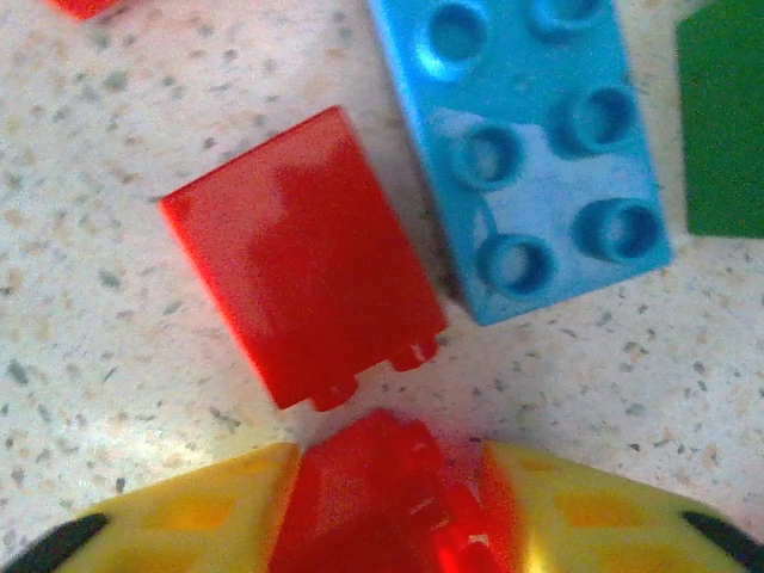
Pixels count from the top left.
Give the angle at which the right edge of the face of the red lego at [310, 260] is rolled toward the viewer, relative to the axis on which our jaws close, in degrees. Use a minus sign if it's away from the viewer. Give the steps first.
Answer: Normal (right, down, forward): x=0.01, y=0.14, z=-0.99
Line between the fingertips: x=1.00, y=-0.01, z=-0.01
Result: -2
